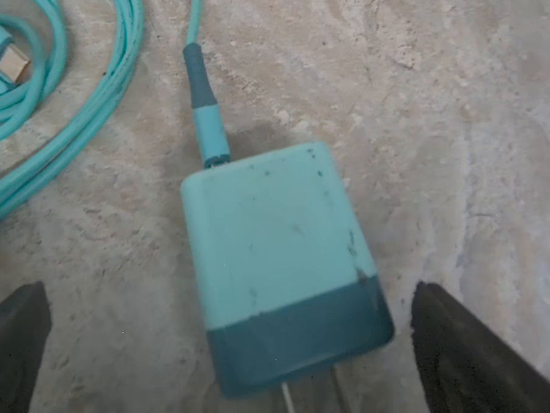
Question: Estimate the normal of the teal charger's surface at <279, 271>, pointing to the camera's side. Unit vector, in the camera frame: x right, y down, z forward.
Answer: x=0.14, y=-0.13, z=-0.98

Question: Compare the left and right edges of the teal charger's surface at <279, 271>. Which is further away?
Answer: The right edge

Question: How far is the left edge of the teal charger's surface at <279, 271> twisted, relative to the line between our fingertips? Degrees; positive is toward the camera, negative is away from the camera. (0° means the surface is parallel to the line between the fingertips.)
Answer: 2

